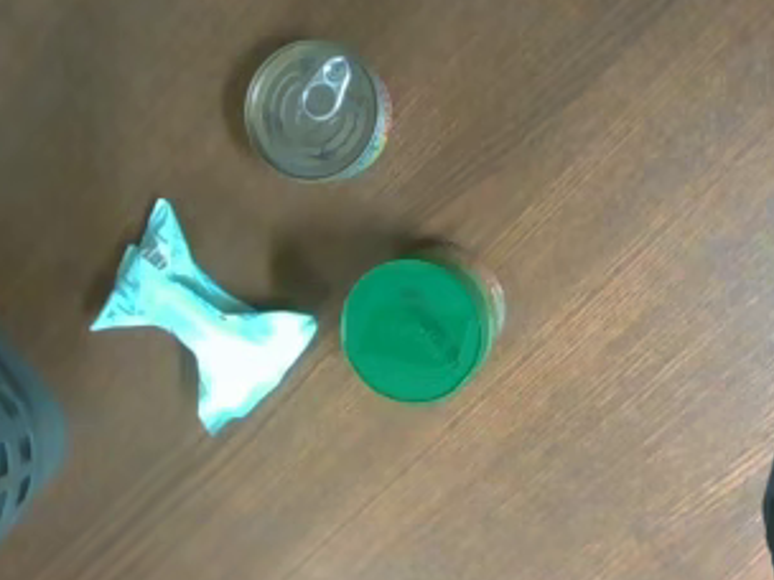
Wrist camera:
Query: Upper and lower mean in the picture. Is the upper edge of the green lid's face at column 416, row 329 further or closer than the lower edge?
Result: Closer
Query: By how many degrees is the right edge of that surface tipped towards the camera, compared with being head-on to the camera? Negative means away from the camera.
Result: 13
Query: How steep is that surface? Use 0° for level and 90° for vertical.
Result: 1 deg
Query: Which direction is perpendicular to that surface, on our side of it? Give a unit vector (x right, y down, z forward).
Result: x=-0.25, y=0.14, z=-0.96
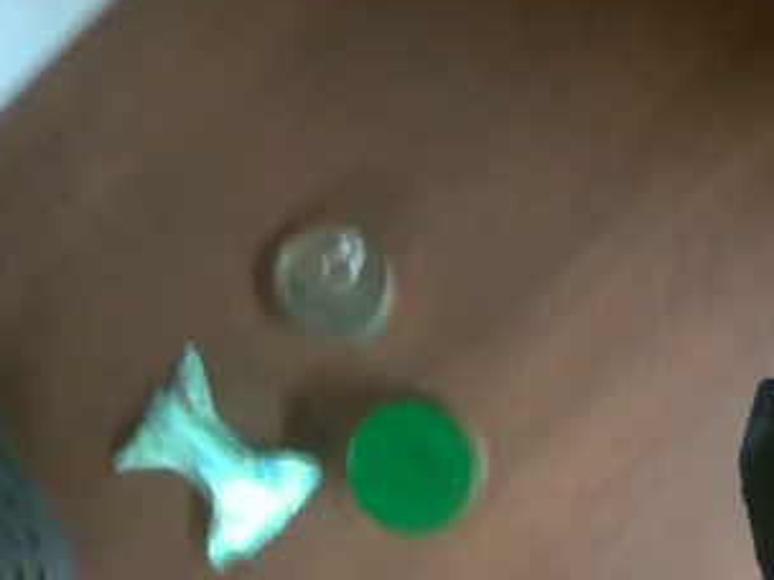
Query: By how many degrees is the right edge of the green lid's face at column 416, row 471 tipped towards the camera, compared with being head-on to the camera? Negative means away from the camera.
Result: 11
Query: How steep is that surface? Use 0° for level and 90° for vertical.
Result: 0 deg
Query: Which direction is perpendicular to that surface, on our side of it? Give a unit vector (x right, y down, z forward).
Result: x=-0.22, y=-0.14, z=-0.97
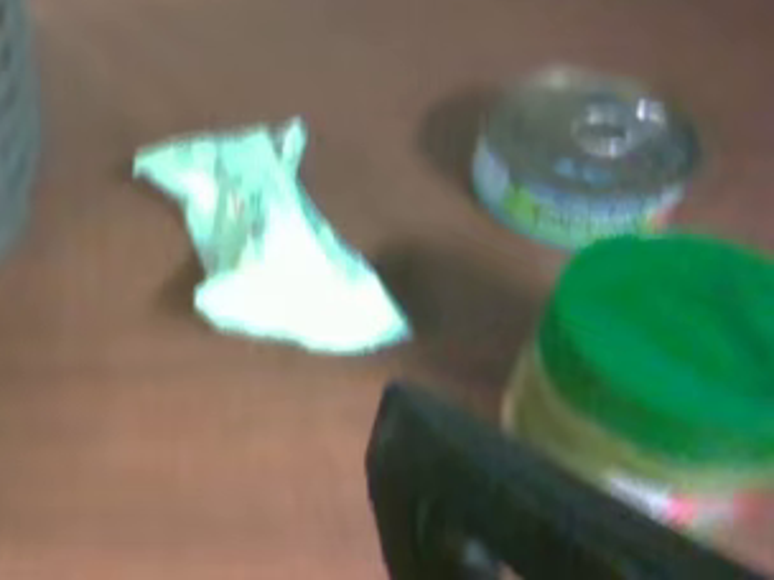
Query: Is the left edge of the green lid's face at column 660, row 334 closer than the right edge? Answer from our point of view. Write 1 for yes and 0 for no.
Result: 1
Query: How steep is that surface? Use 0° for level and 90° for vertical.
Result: 1 deg
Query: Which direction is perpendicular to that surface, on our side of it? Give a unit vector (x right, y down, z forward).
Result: x=0.11, y=-0.53, z=-0.84
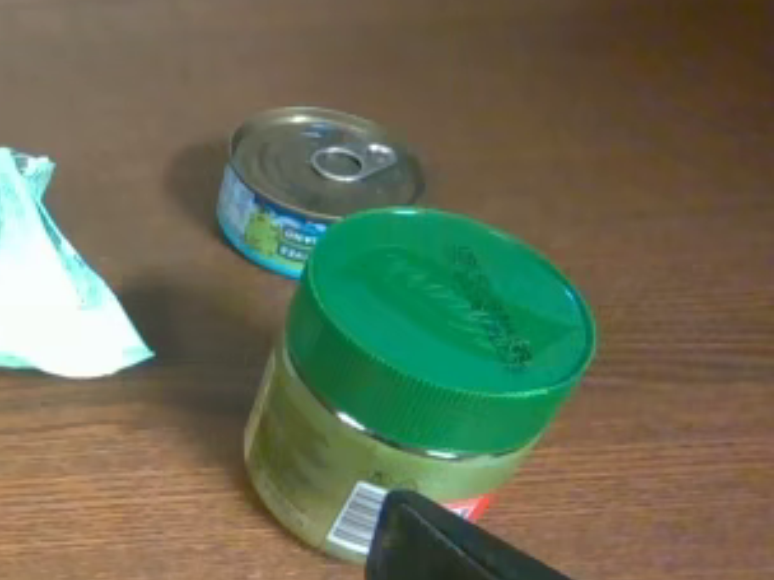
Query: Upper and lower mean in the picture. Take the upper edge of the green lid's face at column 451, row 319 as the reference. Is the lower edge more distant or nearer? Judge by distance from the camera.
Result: Nearer
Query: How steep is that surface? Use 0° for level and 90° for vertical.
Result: 1 deg
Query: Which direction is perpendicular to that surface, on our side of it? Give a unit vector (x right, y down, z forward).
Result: x=0.29, y=-0.69, z=-0.66
